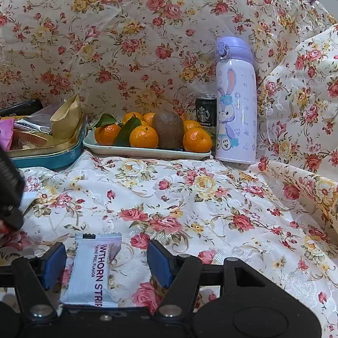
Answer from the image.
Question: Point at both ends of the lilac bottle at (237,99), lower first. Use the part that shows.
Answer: (235,162) and (231,36)

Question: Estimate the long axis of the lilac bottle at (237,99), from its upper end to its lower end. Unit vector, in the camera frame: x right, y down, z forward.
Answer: (-0.06, 0.99, 0.11)

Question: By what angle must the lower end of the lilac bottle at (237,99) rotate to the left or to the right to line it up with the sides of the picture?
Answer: turn it 2 deg left

